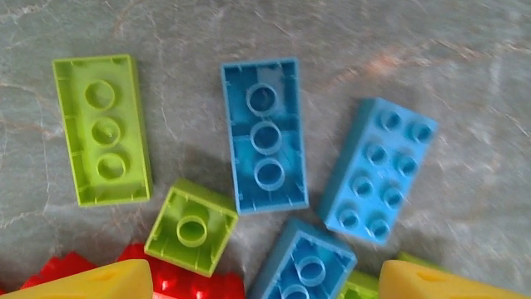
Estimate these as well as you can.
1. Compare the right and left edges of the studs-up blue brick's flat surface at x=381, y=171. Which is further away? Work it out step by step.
Normal (right, down, forward): [0.11, 0.16, -0.98]
Result: the right edge
